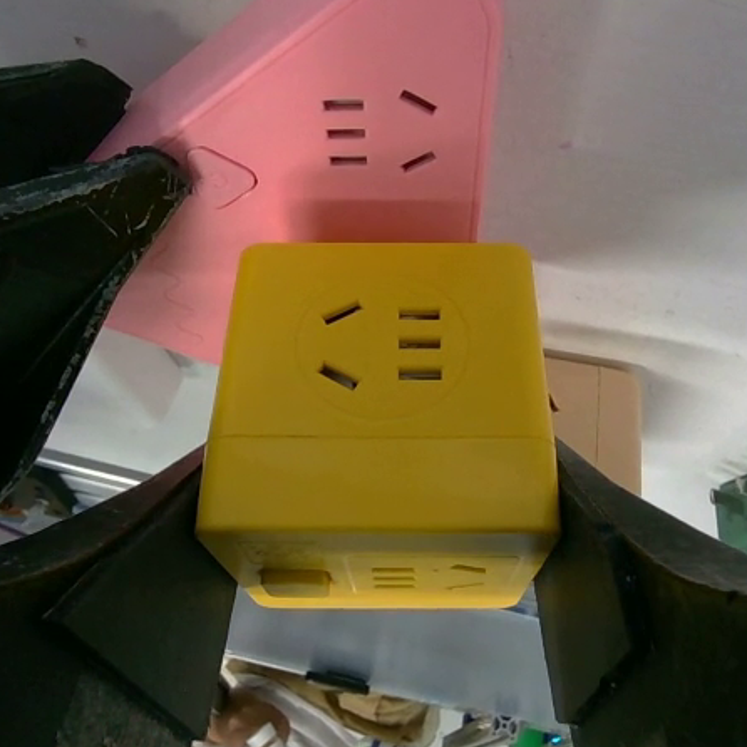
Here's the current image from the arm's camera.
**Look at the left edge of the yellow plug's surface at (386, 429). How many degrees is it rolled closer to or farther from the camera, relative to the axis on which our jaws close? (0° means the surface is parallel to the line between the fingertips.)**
Closer by 1°

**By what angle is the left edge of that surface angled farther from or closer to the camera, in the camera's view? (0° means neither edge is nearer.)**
Farther by 1°

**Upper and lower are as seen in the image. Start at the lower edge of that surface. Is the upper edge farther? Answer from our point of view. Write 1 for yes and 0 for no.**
1

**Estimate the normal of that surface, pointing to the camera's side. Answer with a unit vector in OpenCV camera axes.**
[-0.04, -0.50, -0.87]

